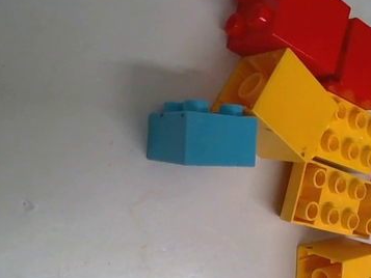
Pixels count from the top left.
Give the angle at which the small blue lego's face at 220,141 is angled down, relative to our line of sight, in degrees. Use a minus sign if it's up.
1
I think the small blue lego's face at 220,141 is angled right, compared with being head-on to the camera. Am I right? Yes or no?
Yes
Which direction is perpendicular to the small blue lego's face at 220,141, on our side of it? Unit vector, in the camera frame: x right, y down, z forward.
[0.47, 0.01, -0.88]
